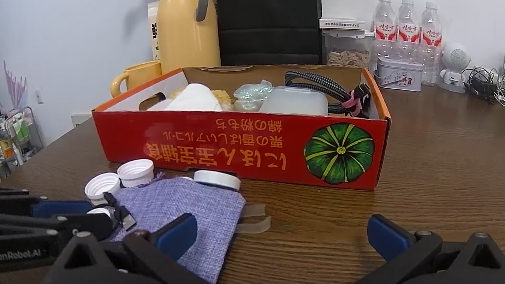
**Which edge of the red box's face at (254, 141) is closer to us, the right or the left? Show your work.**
Normal (right, down, forward): (-0.29, 0.49, -0.82)
Result: right

